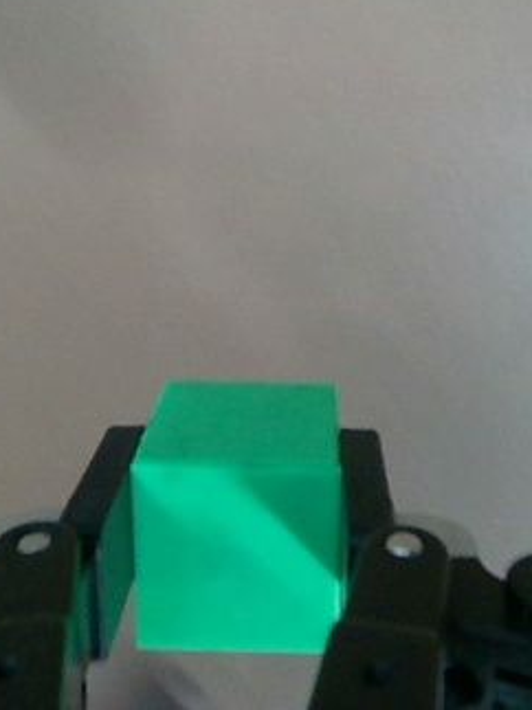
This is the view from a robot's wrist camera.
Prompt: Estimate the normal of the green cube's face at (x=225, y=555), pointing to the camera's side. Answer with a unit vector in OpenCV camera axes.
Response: (-0.08, 0.29, -0.96)

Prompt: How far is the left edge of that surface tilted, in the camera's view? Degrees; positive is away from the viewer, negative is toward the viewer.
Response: 8

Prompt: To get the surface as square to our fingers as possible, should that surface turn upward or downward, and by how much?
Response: Turn it 1 degree up

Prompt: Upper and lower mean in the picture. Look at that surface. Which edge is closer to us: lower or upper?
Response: Upper

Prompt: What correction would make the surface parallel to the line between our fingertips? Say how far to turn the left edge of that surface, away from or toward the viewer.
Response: Turn it 3 degrees toward the viewer

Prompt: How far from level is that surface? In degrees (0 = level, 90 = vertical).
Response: 11 degrees

